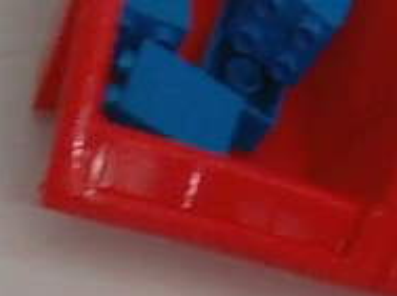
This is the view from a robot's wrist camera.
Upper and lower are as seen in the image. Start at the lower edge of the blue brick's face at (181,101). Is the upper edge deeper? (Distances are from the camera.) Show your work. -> Normal (right, down, forward): x=0.41, y=-0.53, z=-0.74
Result: Yep
